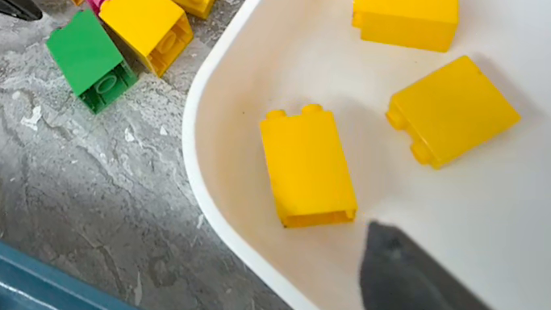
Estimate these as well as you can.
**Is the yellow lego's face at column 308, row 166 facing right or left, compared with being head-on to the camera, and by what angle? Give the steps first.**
Normal (right, down, forward): (-0.06, -0.24, -0.97)
Result: Left by 1 deg.

